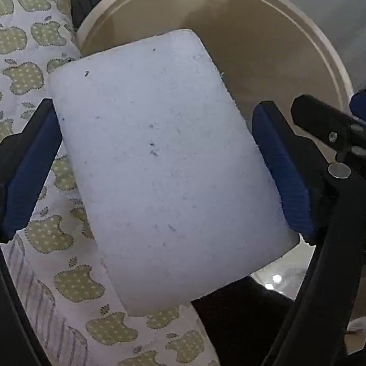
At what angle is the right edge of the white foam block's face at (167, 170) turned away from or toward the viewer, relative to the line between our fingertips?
1 degree toward
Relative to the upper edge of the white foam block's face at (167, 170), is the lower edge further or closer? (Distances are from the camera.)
Closer
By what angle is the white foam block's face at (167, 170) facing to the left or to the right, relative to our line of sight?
1 degree right
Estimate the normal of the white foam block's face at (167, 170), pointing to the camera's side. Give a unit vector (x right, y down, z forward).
[0.06, -0.13, -0.99]
